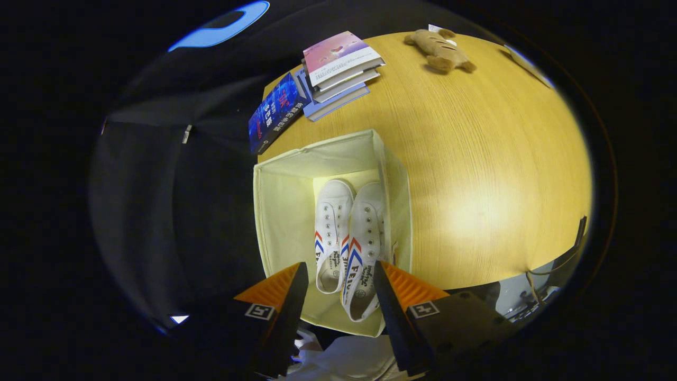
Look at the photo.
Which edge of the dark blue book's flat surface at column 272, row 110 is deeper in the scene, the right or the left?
the left edge
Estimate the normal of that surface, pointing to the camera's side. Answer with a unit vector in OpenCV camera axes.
x=-0.62, y=0.07, z=-0.78
